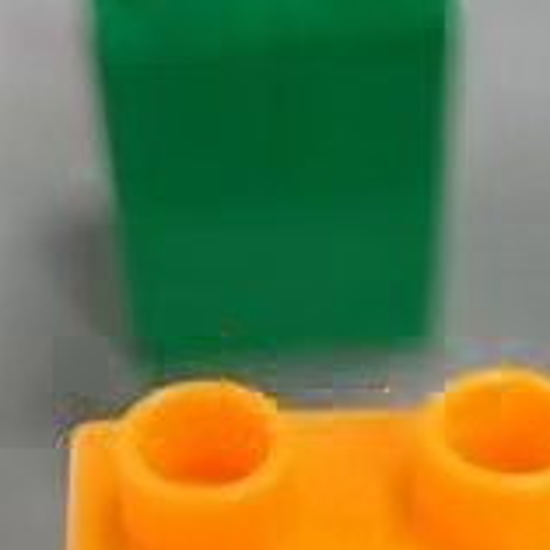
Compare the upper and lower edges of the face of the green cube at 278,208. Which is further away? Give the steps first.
Normal (right, down, forward): (0.07, 0.58, -0.81)
Result: Lower
